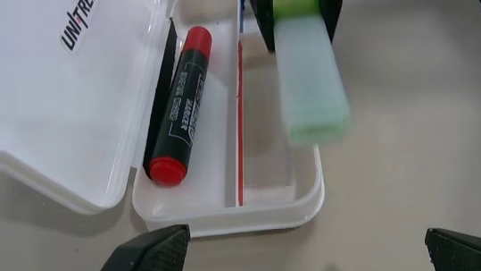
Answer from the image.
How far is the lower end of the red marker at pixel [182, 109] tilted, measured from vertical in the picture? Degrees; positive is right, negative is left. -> -13
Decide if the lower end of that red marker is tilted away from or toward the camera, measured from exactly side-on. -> Toward
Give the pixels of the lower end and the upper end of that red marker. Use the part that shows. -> [164, 186] and [201, 26]
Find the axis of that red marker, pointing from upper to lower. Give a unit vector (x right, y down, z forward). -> [-0.08, 0.71, -0.69]
